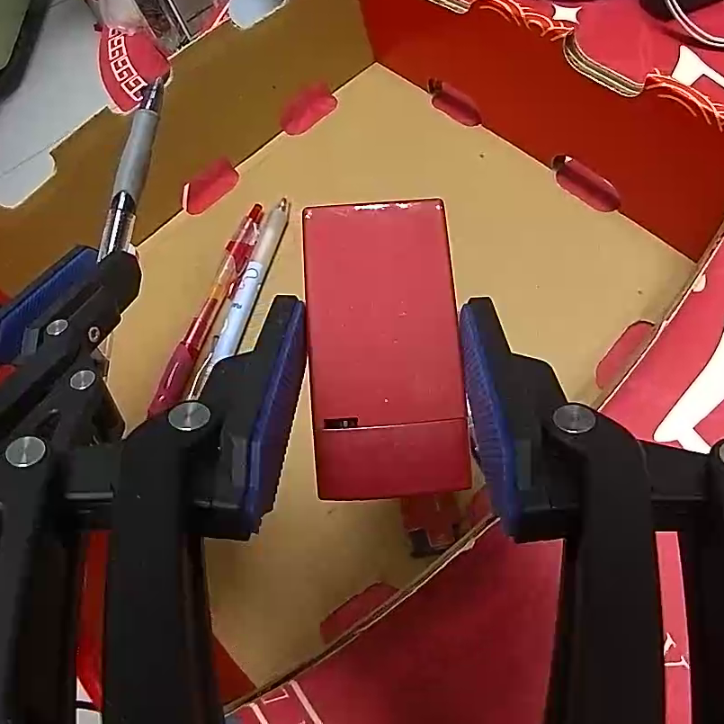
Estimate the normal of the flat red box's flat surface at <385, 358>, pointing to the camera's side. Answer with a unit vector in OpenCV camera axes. (0.01, -0.07, -1.00)
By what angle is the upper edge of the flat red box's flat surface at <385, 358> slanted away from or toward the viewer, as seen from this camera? away by 4 degrees
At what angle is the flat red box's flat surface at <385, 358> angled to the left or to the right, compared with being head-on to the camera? right by 3 degrees
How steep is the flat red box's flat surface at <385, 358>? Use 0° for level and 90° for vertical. 20 degrees
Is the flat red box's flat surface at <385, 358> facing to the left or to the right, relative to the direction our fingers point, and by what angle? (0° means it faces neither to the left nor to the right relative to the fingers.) right by 3 degrees
